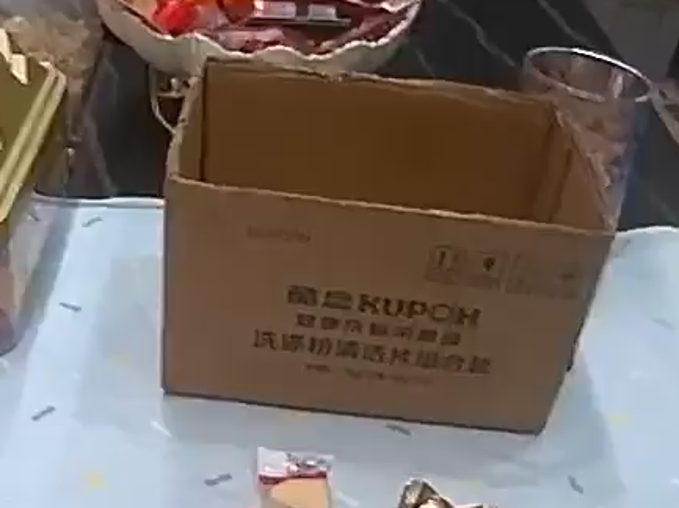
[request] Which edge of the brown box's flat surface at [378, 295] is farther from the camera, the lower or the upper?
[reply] The lower edge.
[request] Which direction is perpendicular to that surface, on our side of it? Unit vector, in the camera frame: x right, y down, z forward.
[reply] x=-0.03, y=0.61, z=-0.79
